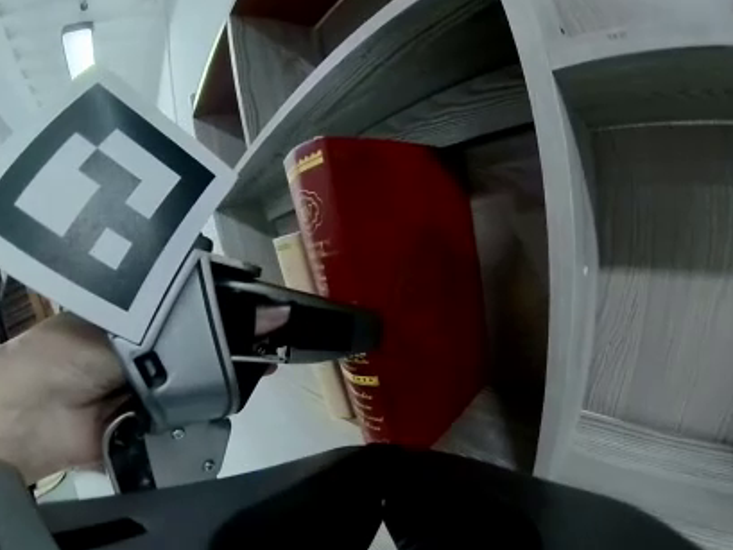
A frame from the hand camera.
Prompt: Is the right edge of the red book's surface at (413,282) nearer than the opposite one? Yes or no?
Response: No

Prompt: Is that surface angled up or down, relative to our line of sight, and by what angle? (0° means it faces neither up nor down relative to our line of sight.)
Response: Down by 2 degrees

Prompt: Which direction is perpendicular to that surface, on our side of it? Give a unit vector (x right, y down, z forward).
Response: (0.60, -0.01, -0.80)

